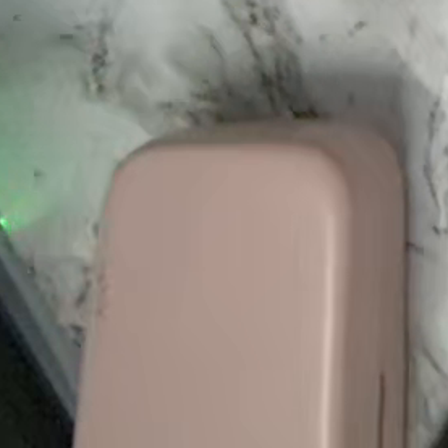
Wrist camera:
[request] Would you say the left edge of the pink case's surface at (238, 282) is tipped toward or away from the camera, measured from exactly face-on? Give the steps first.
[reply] Normal (right, down, forward): x=-0.60, y=0.17, z=-0.78
Result: away
